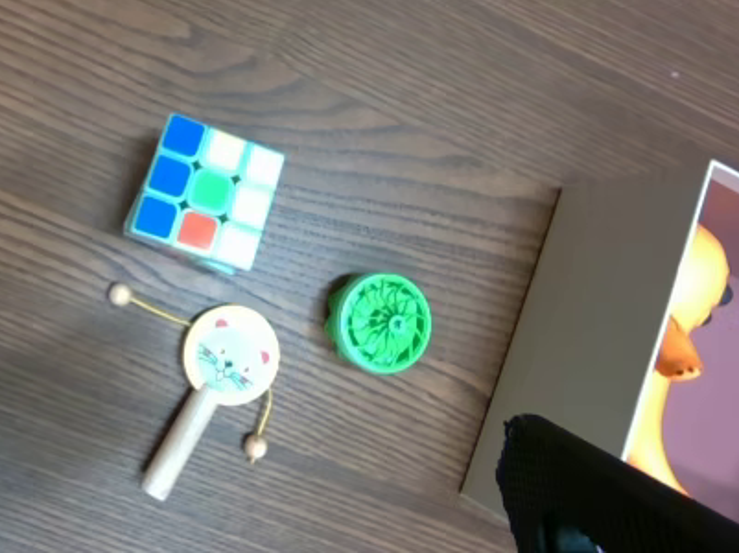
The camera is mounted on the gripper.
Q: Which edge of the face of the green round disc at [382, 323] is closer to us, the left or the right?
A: left
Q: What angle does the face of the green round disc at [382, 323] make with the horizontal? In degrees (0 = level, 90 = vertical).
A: 3 degrees
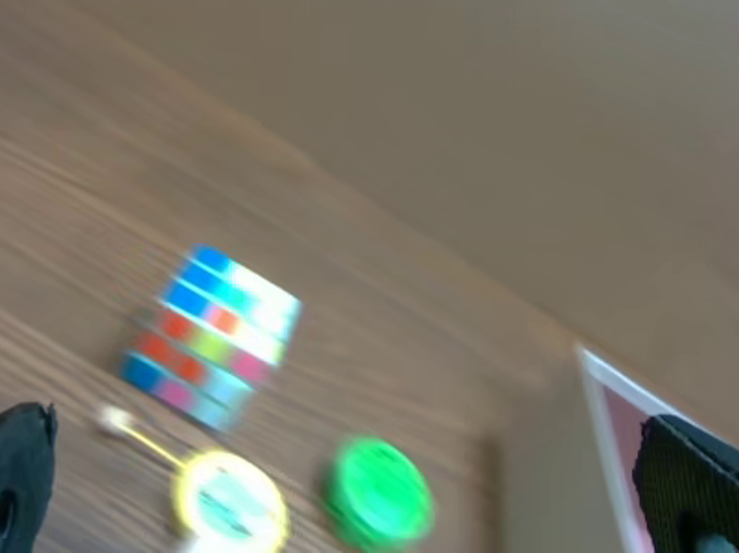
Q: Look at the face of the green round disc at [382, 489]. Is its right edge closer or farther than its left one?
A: farther
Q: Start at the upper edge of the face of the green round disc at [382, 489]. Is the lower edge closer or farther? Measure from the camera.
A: closer
